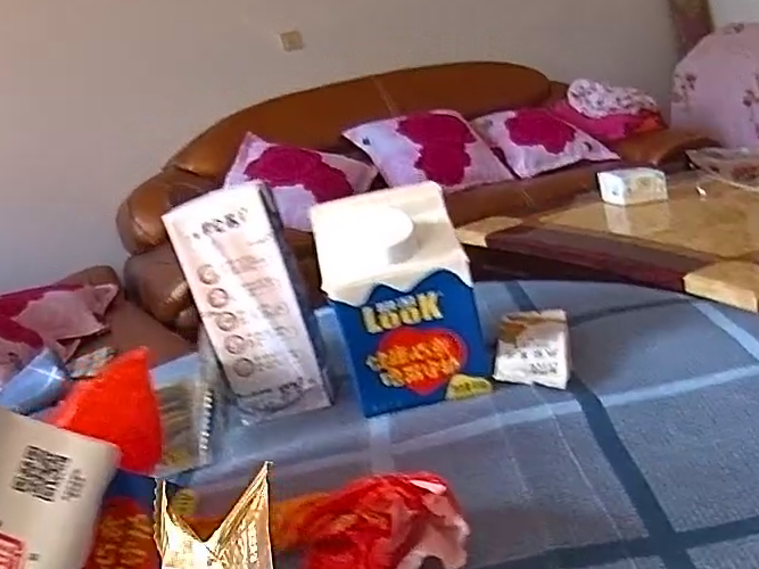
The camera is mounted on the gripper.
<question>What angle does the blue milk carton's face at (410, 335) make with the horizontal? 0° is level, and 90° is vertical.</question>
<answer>88°</answer>
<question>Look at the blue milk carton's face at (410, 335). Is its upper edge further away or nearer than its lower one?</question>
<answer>Nearer</answer>
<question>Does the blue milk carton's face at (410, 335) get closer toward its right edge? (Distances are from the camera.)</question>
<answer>No</answer>
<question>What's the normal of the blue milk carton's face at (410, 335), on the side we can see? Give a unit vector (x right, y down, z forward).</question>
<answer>(0.11, 0.21, -0.97)</answer>
